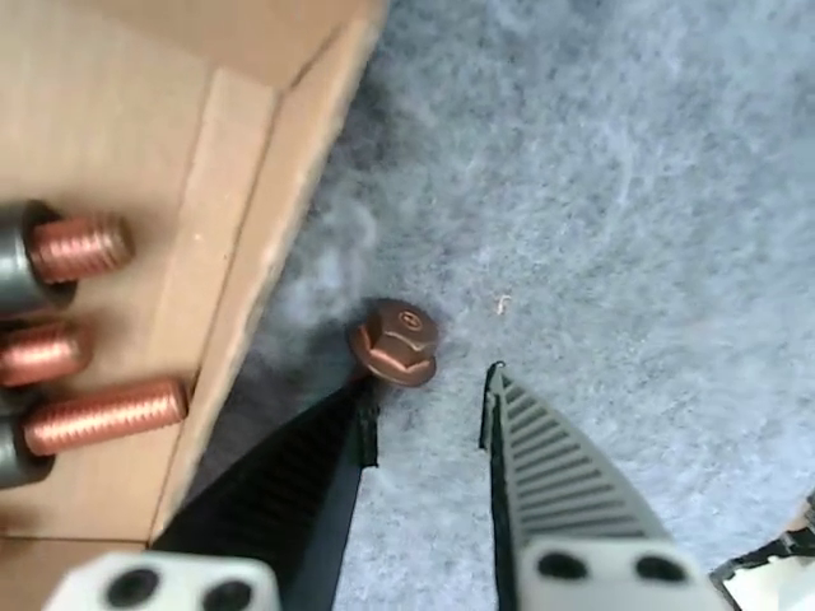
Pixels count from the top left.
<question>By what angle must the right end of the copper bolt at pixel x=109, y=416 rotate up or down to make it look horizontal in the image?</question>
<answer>Turn it down by 14 degrees</answer>
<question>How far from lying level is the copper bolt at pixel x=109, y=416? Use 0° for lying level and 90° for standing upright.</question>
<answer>5 degrees</answer>
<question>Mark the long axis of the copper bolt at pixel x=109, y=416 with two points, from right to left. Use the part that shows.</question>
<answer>x=186, y=397 and x=24, y=437</answer>
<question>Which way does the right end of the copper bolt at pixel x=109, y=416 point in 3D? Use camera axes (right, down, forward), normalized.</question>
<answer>x=0.95, y=-0.22, z=0.22</answer>
